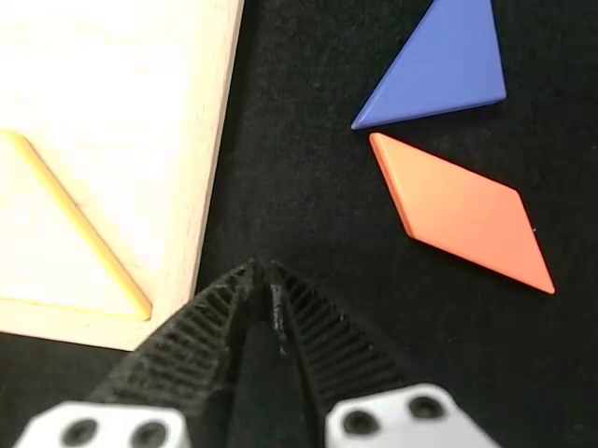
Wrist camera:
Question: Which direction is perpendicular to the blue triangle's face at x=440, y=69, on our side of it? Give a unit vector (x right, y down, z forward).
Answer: (0.04, 0.07, -1.00)

